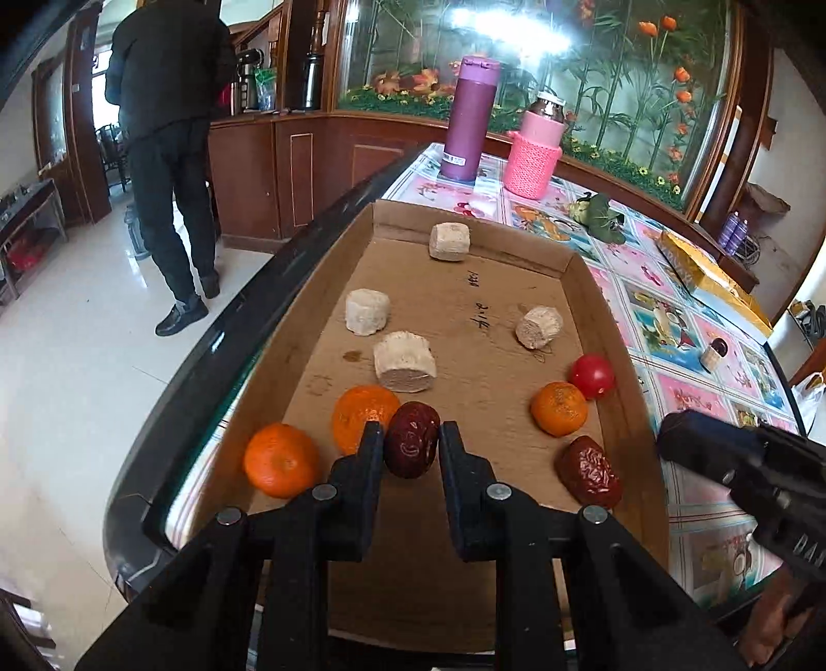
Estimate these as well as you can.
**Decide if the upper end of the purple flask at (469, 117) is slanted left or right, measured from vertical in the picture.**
right

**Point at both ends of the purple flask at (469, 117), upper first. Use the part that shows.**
(480, 56) and (457, 180)

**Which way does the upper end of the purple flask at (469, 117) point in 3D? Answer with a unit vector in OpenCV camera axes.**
[0.12, -0.71, -0.70]

